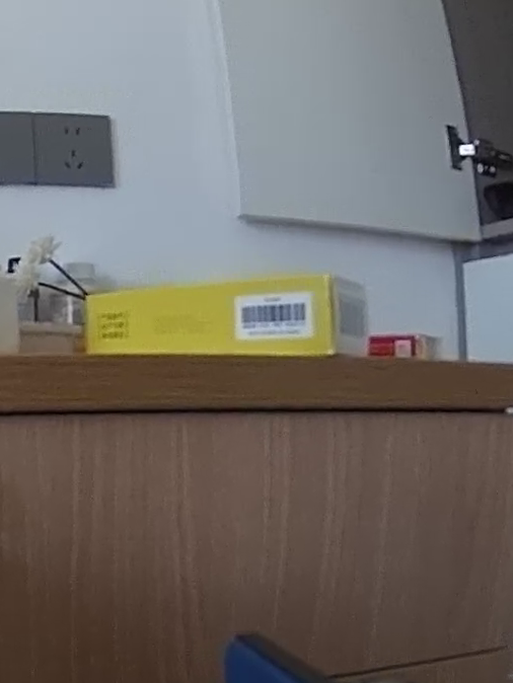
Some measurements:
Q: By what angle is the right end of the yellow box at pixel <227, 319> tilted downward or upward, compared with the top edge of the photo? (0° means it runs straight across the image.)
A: 2° upward
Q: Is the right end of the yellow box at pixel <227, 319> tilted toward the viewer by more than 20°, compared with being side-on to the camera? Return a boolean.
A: true
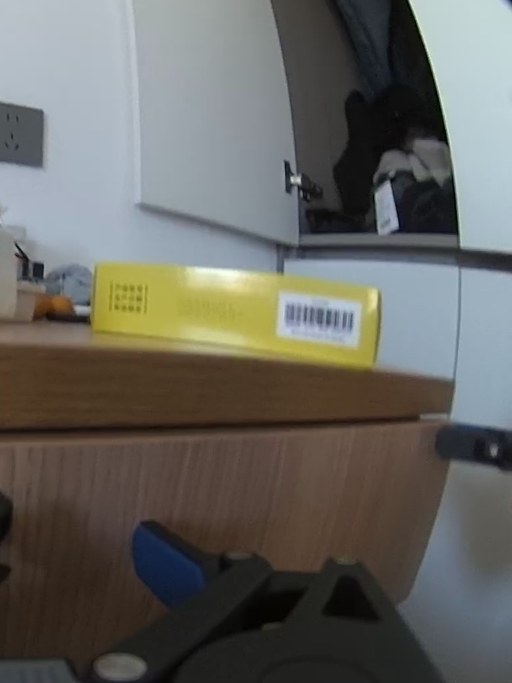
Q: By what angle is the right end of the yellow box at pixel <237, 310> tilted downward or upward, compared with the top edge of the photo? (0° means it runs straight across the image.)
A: 7° downward
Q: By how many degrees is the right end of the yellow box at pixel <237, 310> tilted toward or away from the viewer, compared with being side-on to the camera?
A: 8° toward the viewer
